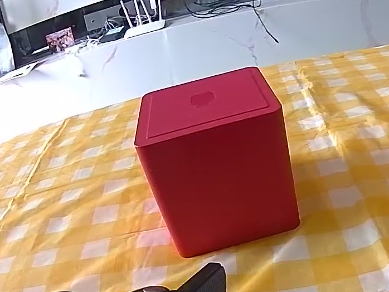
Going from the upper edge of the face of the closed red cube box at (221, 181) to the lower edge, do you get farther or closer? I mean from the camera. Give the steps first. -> Normal (right, down, forward): [0.06, 0.45, -0.89]
Result: farther
